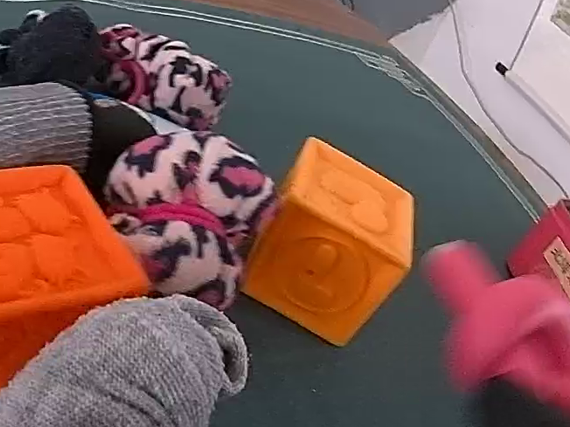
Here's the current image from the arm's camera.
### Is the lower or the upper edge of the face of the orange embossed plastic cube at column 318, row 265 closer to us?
Upper.

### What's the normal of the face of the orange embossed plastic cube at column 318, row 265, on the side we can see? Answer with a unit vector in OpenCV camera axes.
(-0.18, 0.50, -0.85)

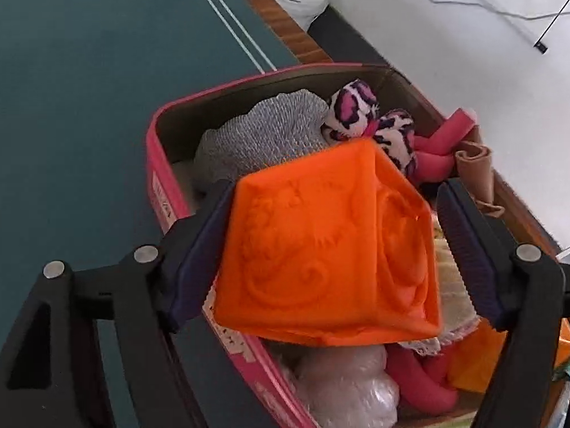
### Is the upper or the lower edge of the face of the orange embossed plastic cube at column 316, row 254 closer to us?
Lower.

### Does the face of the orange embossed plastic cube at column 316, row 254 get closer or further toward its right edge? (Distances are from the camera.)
Closer.

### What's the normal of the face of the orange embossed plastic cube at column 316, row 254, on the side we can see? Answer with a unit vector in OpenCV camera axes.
(-0.49, -0.37, -0.79)

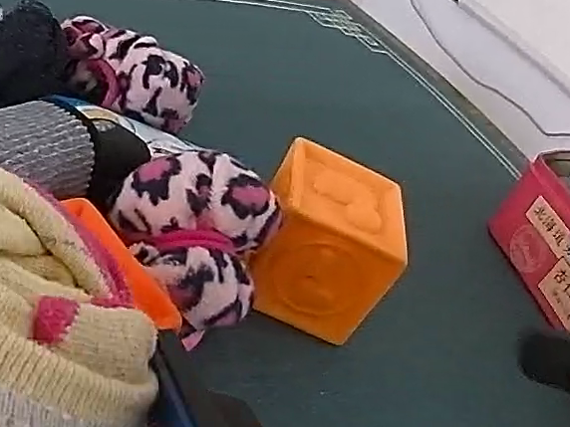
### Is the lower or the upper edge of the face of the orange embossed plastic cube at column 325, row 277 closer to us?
Upper.

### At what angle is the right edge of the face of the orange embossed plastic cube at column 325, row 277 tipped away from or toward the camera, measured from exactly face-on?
1 degree toward.

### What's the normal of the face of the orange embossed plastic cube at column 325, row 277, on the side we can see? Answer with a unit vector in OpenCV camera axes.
(-0.05, 0.56, -0.83)

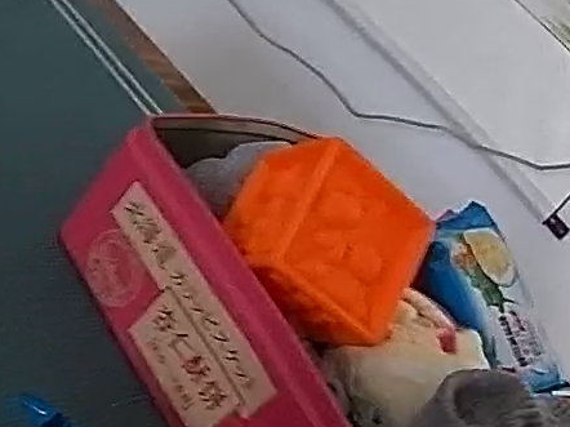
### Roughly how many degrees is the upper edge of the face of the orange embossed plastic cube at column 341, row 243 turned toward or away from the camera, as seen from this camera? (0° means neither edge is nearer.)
5 degrees away.

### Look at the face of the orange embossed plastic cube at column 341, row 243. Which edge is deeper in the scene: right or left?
Right.

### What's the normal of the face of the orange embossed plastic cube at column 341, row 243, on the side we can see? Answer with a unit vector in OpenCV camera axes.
(0.52, -0.10, -0.85)

